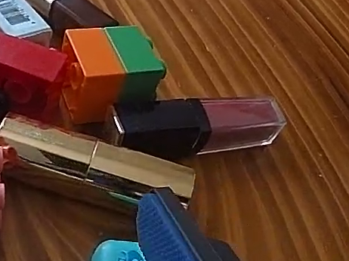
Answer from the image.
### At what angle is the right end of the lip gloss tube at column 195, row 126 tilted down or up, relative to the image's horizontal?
4° up

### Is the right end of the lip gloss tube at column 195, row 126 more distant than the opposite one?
yes

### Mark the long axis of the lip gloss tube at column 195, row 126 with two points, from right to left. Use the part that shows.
column 285, row 120 and column 104, row 131

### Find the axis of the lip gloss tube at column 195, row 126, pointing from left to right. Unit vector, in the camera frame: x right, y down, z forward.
(0.88, -0.04, 0.48)

